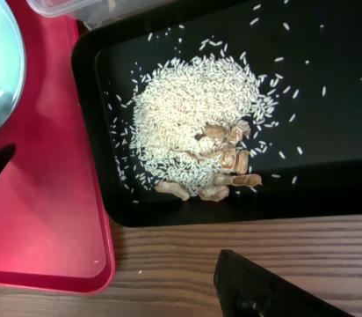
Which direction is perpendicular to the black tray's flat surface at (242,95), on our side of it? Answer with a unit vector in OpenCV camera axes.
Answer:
(-0.03, 0.23, -0.97)
